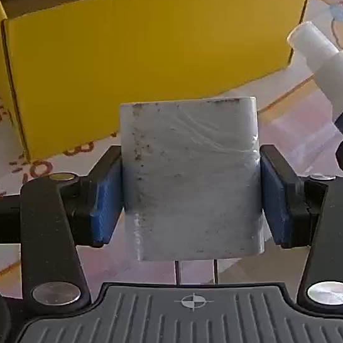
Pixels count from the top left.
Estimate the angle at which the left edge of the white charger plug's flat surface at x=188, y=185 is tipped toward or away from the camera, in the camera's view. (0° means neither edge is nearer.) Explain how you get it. Normal (right, down, forward): (-0.10, 0.11, -0.99)
Result: away by 4°
